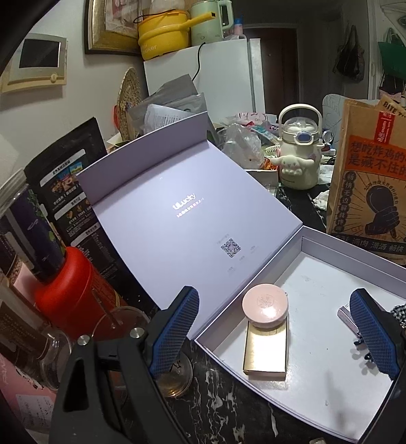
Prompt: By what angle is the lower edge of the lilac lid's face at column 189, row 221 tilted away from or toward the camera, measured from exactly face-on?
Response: 30 deg toward

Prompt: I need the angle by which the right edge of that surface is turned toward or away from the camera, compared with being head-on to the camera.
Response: 0 deg

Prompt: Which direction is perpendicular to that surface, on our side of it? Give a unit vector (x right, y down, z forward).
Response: (0.06, -0.50, -0.87)

